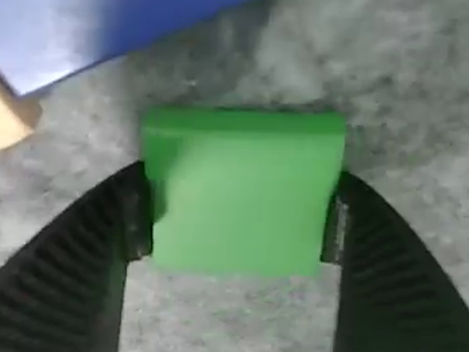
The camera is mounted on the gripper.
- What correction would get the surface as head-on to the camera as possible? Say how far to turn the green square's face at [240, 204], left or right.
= turn it 1° left
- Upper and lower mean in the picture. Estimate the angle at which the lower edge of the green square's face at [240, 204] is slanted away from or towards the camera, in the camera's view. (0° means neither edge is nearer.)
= 43° away from the camera
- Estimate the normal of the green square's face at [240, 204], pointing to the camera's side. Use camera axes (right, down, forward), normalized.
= x=0.00, y=0.65, z=-0.76
